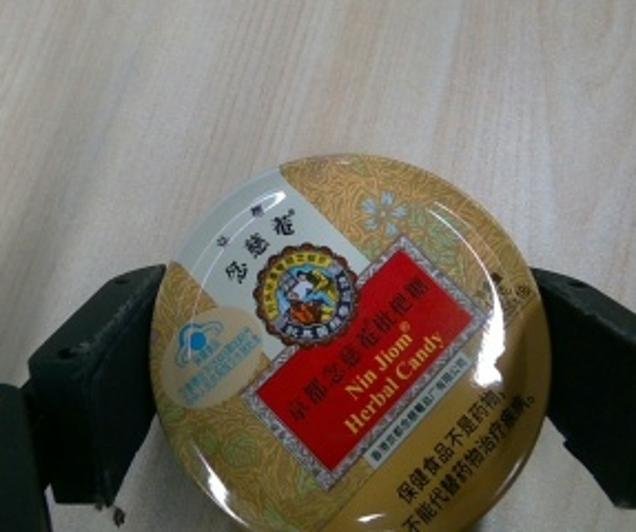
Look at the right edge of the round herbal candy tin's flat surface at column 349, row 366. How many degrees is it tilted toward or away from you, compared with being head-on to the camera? Away by 6 degrees.
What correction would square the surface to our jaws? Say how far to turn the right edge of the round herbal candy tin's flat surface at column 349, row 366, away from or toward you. Turn it toward me by 1 degree.
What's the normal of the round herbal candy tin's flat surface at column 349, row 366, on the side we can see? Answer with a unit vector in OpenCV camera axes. [0.05, -0.20, -0.98]
